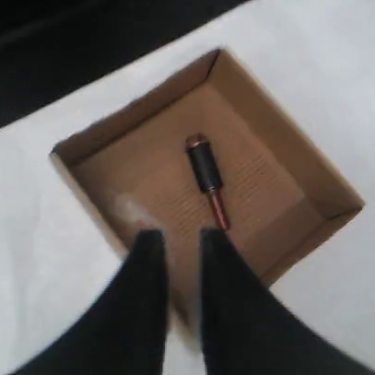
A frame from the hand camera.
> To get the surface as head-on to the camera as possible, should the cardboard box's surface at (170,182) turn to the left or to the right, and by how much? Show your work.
Normal (right, down, forward): x=0.16, y=-0.24, z=-0.96
Result: turn it 7 deg left
